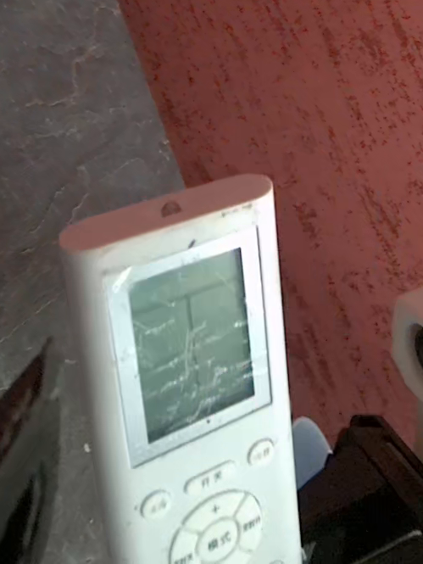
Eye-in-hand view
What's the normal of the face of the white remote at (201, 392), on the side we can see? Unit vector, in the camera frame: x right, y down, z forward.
[0.40, 0.45, -0.80]
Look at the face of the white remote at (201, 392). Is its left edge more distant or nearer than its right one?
Nearer.
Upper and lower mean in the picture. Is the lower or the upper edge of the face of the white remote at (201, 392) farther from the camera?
Lower.
